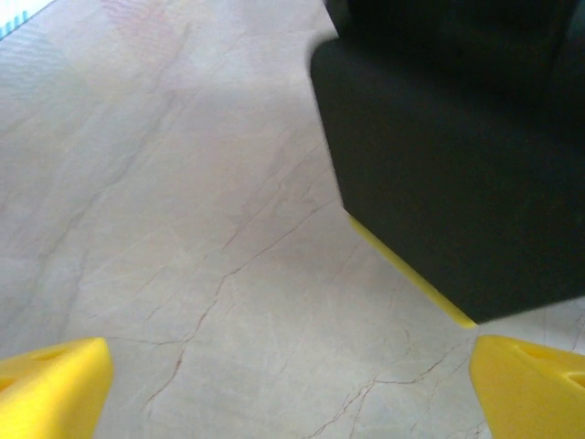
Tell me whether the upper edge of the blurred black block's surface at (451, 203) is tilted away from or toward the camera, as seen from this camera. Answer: Toward
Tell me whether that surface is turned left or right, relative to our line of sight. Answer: Left
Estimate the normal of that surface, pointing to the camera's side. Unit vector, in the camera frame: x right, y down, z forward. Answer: [-0.81, 0.48, -0.34]
